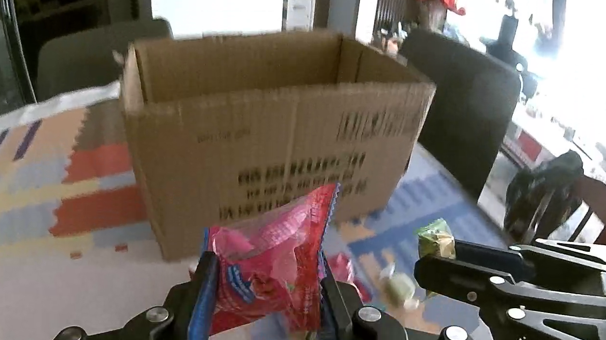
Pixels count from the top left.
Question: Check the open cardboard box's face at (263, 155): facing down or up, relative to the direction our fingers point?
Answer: Down.

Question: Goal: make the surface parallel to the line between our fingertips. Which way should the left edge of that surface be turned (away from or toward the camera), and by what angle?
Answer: Turn it away from the camera by 17 degrees.

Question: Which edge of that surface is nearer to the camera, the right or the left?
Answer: The left edge.

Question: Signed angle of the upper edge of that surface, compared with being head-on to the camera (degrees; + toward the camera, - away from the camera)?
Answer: 40

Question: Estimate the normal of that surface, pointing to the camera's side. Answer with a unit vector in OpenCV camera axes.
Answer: [0.39, 0.64, -0.66]

